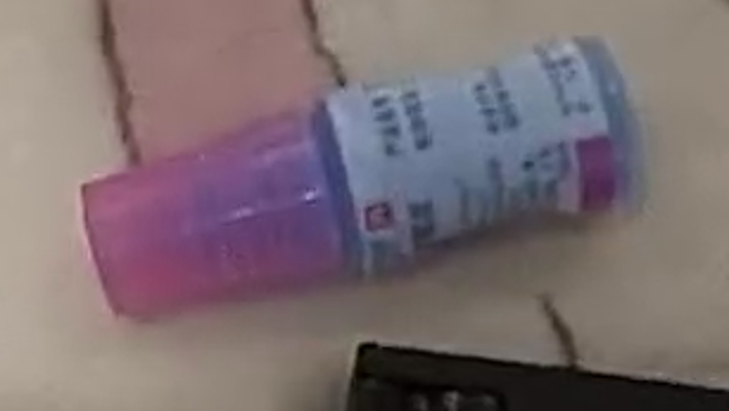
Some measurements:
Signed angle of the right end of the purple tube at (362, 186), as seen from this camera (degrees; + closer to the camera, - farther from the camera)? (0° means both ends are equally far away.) -1
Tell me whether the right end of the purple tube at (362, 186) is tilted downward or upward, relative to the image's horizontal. Up.
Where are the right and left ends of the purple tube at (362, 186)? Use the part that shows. (633, 119) and (93, 262)
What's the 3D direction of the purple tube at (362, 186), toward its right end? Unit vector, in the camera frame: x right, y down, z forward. [0.97, -0.25, 0.01]
